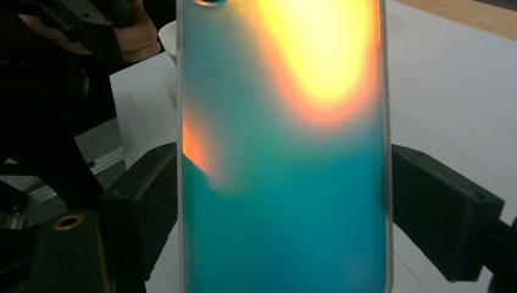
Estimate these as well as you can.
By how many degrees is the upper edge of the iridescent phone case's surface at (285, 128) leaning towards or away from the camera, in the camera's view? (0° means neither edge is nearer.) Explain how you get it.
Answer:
Normal (right, down, forward): (0.06, -0.07, -1.00)
Result: 8° away
